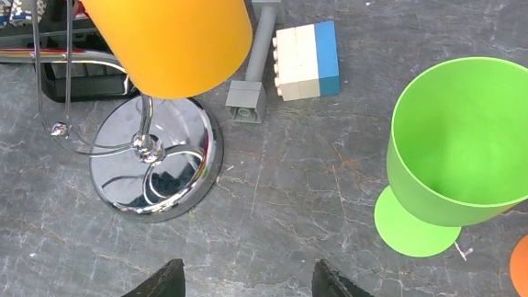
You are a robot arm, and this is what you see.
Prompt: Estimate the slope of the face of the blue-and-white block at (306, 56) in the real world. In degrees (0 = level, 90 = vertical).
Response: 2°

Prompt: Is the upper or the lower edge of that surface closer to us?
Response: lower

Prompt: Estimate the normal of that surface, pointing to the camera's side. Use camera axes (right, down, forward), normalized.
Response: x=-0.18, y=-0.40, z=-0.90

